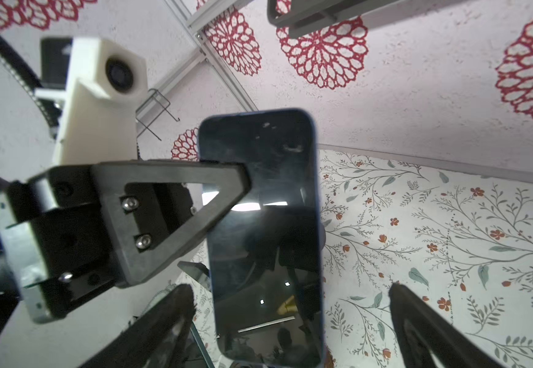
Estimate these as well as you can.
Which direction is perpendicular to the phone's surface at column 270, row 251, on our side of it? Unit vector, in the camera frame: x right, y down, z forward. (-0.27, 0.12, -0.96)
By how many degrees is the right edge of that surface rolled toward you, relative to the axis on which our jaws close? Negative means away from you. 8
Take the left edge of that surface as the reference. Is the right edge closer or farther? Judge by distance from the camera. Closer.
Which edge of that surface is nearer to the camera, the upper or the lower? Upper.
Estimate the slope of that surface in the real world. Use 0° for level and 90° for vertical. 50°.
